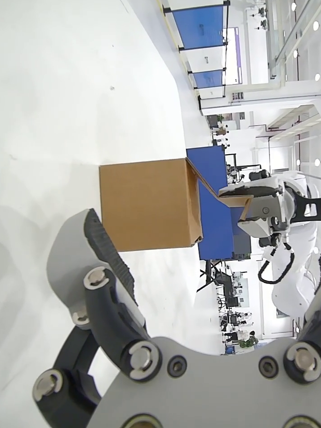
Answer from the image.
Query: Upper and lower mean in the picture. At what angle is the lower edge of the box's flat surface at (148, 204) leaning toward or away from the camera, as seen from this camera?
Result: toward by 3 degrees
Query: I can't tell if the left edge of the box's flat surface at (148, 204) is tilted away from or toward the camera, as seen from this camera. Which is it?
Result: away
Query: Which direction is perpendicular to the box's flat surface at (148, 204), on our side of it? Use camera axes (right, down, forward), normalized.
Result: (-0.31, 0.00, -0.95)
